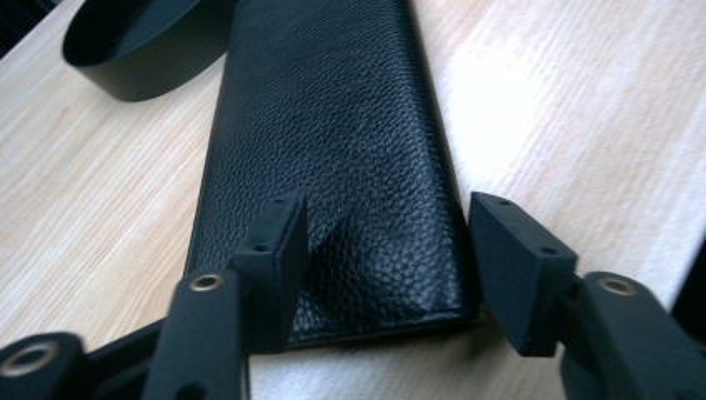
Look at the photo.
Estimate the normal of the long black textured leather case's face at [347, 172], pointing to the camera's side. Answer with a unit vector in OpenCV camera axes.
(-0.35, -0.42, -0.84)
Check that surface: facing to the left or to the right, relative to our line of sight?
To the left
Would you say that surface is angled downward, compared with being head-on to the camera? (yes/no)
No
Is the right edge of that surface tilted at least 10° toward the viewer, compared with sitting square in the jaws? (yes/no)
Yes
